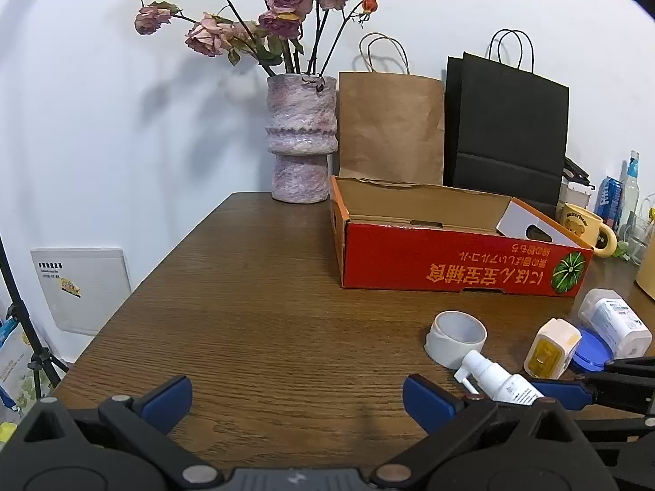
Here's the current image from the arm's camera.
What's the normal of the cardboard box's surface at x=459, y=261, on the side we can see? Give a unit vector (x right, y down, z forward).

(0.04, 0.43, -0.90)

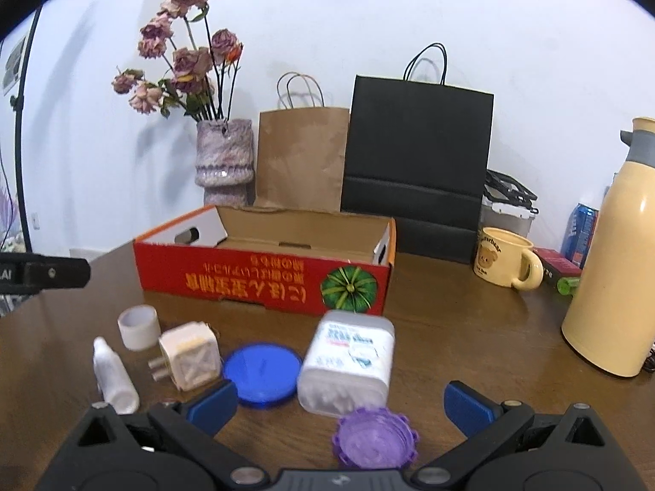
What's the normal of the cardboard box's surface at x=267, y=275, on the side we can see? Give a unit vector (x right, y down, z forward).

(-0.20, 0.34, -0.92)

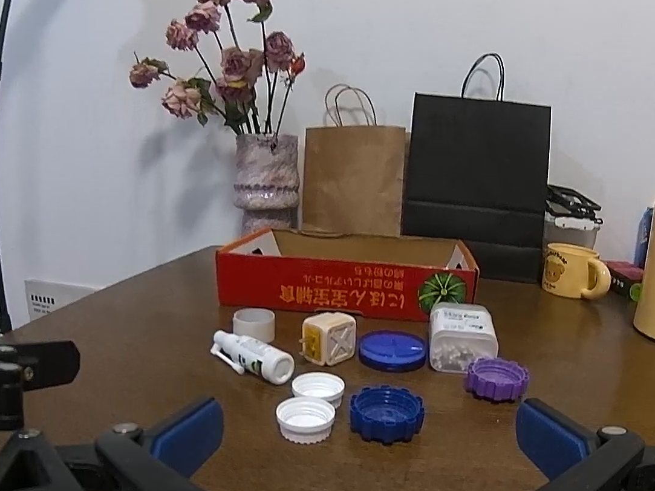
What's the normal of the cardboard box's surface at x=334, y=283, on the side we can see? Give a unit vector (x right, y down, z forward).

(-0.19, 0.22, -0.96)

